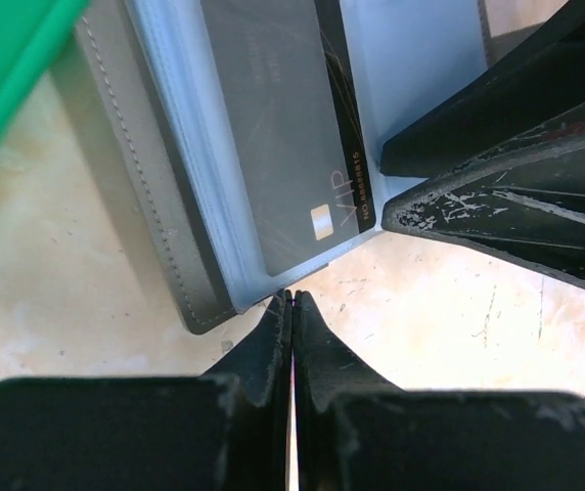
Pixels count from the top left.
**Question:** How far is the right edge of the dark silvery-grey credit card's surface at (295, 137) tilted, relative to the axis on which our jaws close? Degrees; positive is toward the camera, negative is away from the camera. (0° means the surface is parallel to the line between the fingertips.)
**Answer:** -35

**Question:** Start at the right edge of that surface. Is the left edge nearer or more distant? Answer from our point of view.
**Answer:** Nearer

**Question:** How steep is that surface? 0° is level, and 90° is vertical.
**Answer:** 12 degrees

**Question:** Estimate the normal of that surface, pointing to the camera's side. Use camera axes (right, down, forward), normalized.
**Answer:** x=0.58, y=0.10, z=-0.81

